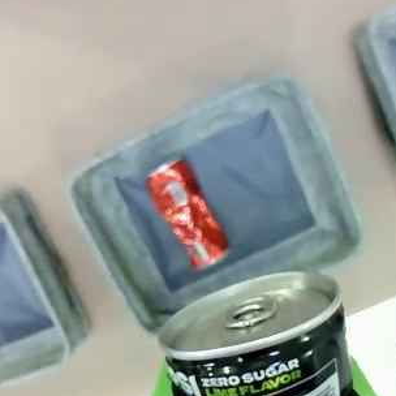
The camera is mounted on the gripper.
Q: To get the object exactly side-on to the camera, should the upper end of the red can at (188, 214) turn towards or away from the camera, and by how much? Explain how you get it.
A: Ends: upper (159, 167); lower (217, 261)
Axis, lower to upper (right, down, forward): [-0.52, -0.85, -0.05]
Result: turn it 4° away from the camera
